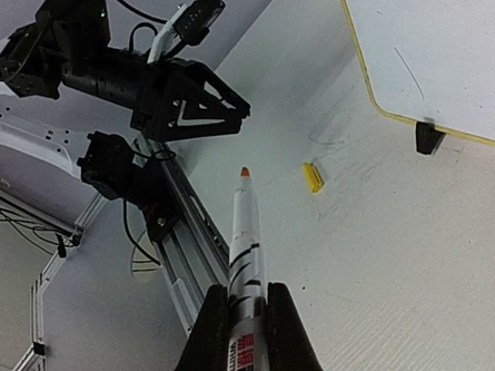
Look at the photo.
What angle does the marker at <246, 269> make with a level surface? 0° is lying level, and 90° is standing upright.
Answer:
12°
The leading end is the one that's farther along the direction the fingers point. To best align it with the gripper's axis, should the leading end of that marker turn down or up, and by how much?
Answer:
turn it 2° down
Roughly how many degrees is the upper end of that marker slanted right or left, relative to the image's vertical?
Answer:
0°
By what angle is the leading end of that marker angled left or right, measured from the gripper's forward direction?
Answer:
0°
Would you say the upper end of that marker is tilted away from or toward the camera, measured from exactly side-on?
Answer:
away
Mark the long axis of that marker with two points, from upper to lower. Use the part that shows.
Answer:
<246, 167> and <246, 370>
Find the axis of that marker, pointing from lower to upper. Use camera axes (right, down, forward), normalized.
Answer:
x=0.00, y=-0.65, z=0.76
